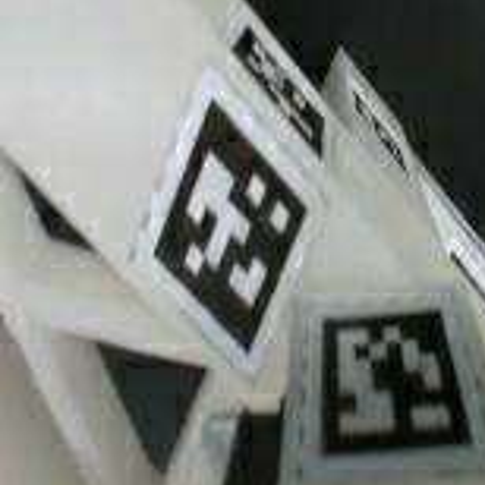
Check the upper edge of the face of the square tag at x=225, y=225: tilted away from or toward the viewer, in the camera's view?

toward

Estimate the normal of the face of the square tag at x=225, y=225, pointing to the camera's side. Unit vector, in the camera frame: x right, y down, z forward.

x=-0.14, y=0.35, z=-0.93

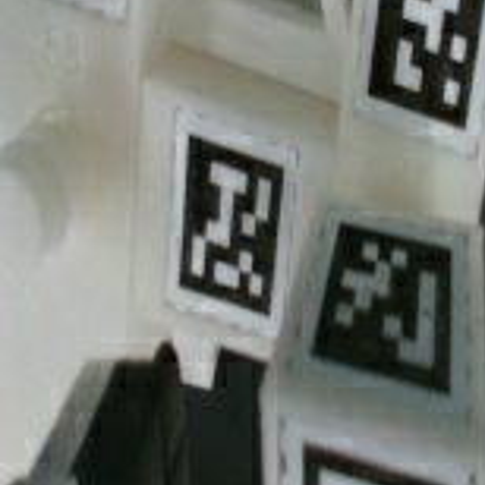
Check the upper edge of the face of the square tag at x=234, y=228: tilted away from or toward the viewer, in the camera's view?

toward

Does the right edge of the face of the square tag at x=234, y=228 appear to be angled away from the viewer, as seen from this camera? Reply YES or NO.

NO

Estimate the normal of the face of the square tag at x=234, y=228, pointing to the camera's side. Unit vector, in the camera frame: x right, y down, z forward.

x=-0.25, y=0.42, z=-0.87

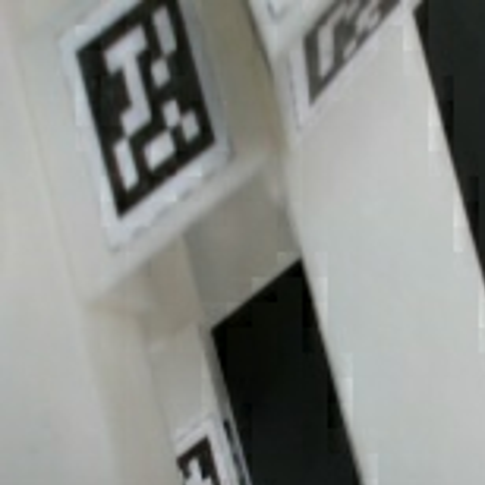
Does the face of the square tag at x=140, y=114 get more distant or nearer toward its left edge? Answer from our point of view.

more distant

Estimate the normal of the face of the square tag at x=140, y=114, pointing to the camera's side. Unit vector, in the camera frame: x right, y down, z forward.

x=-0.20, y=-0.01, z=-0.98

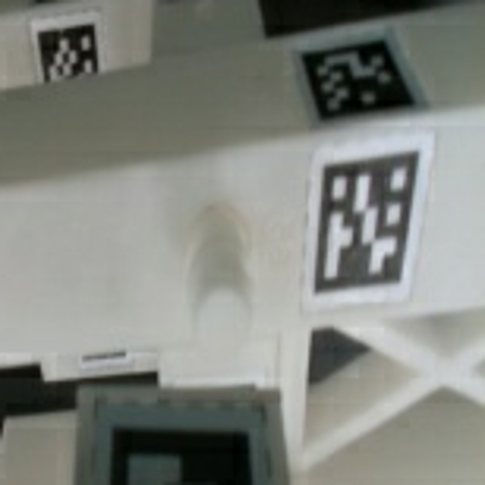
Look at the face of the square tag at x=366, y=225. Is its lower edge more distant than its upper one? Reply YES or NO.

YES

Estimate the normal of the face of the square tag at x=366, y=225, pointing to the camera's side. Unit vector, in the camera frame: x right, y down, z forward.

x=0.14, y=0.52, z=-0.84

